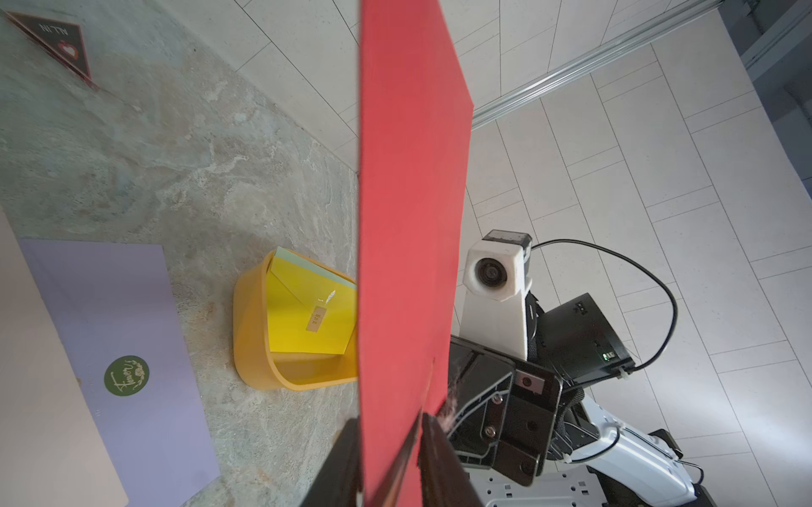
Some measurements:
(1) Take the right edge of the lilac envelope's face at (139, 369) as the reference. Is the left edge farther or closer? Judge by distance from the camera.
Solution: Closer
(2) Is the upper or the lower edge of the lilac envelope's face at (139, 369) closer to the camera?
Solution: Lower
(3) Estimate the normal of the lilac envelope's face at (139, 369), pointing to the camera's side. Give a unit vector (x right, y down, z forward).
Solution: [0.91, -0.31, -0.28]
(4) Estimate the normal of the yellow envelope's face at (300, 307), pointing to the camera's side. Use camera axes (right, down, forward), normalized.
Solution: [0.76, 0.32, -0.56]
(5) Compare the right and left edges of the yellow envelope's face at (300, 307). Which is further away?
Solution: Right
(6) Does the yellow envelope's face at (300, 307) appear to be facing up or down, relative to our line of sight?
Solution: Down
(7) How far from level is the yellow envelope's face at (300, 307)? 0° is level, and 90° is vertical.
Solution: 42°
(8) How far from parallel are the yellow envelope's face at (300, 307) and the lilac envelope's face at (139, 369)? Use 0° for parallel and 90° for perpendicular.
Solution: 42°
